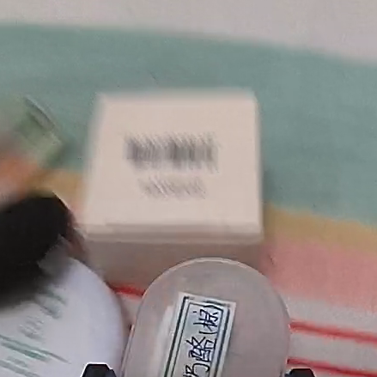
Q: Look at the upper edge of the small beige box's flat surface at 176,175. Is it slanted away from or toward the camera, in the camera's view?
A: Away.
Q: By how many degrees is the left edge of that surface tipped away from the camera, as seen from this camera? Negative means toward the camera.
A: 6
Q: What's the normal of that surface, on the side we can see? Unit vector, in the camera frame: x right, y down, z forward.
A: (-0.08, -0.51, -0.86)
